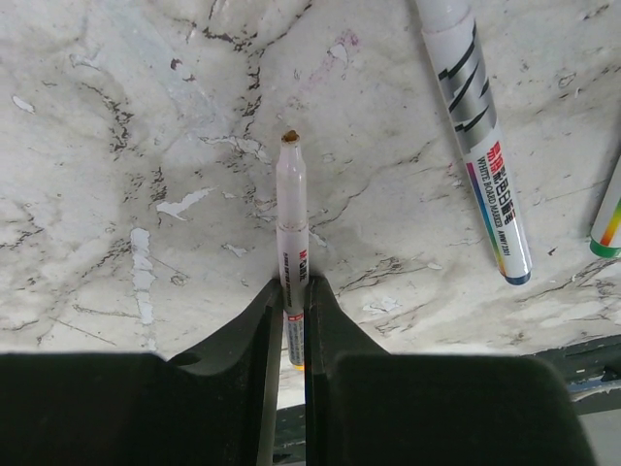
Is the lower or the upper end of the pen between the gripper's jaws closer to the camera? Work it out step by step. Ends: upper (290, 130); lower (296, 369)
Axis, lower to upper (right, down, forward): (0.02, -0.72, -0.69)
Result: The upper end
